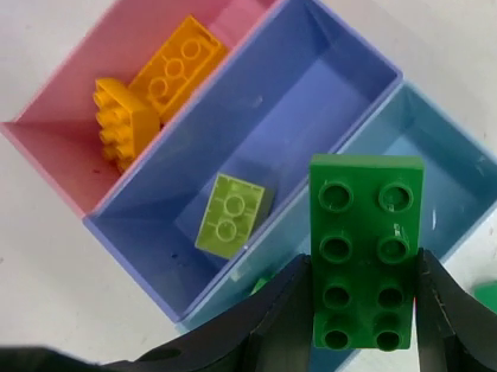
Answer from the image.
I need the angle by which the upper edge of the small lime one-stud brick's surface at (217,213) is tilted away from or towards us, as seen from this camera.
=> away by 1°
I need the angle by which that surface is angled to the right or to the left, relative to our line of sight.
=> left by 24°
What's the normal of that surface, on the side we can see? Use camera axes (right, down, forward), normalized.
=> [-0.35, -0.07, -0.94]
